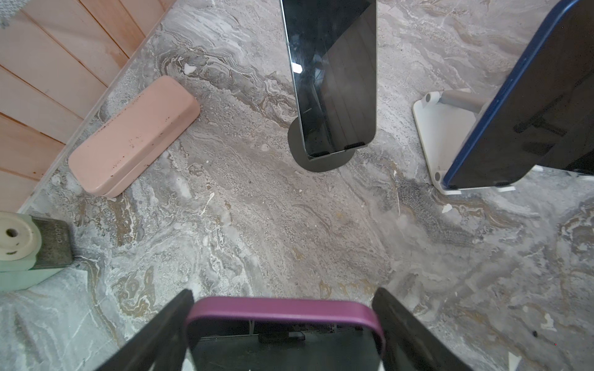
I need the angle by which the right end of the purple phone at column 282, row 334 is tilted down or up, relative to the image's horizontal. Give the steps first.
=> Ends: right column 384, row 338; left column 183, row 331
Result: 2° down
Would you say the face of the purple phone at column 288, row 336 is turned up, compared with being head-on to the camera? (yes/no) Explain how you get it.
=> Normal (right, down, forward): [0.01, 0.42, -0.91]
Result: No
